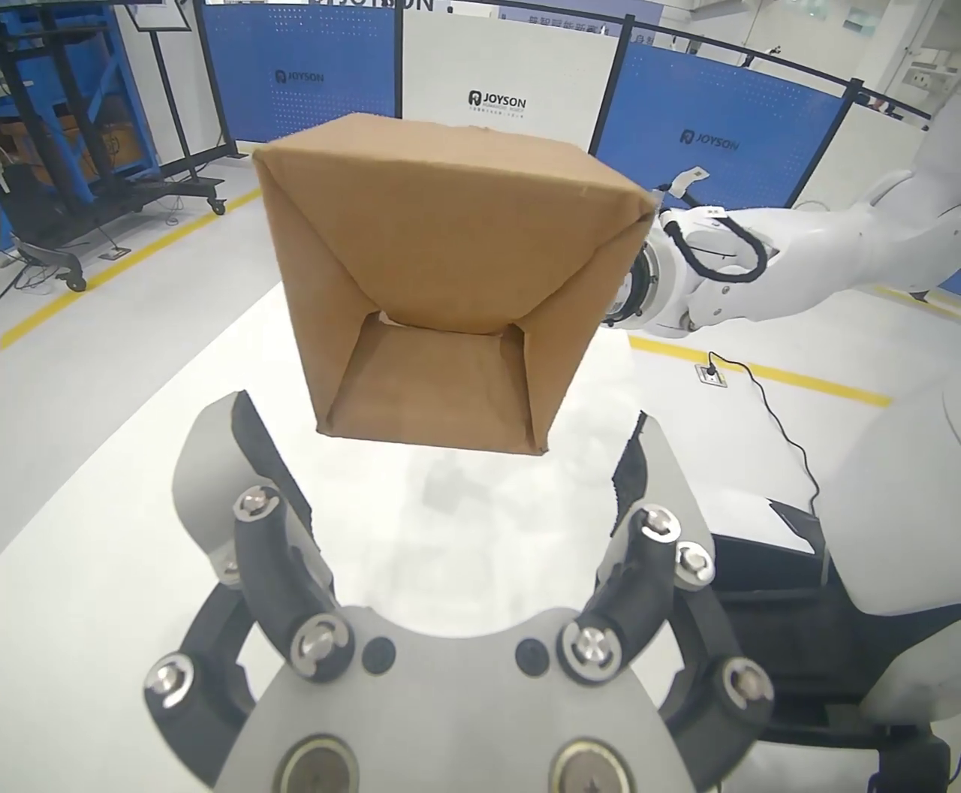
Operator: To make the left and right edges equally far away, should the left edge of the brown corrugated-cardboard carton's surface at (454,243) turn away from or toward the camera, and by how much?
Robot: turn it toward the camera by 3 degrees
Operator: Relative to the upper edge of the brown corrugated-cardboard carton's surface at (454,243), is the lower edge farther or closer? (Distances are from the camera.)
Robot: farther
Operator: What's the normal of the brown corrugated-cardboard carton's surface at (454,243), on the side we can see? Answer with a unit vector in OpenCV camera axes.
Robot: (0.00, 0.85, -0.53)
